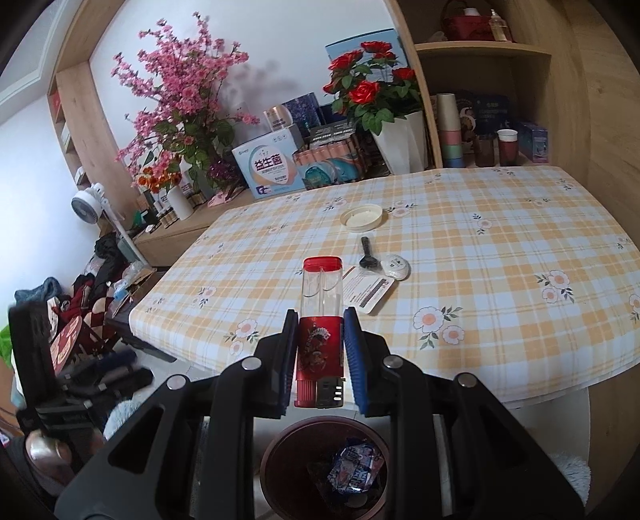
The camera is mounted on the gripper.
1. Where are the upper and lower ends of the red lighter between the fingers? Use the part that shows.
(323, 256) and (317, 408)
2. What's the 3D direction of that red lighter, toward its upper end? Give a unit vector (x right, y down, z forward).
x=0.04, y=-0.84, z=0.54
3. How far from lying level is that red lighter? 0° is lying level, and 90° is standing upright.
18°.
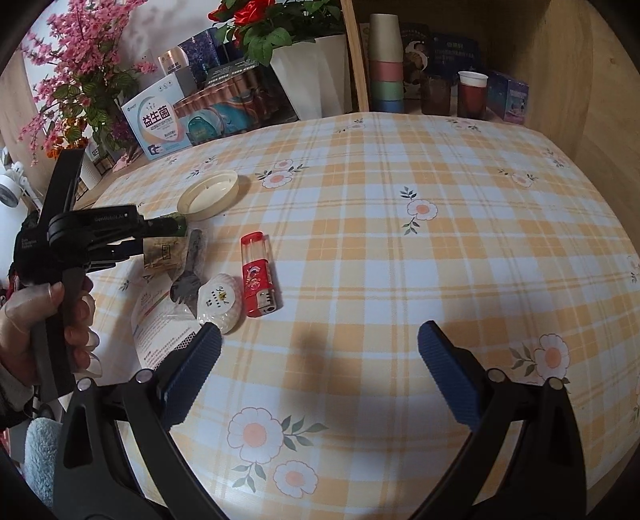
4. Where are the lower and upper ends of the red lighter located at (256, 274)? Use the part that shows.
(261, 316) and (252, 232)
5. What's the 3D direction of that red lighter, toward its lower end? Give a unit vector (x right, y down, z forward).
x=0.25, y=0.69, z=-0.68
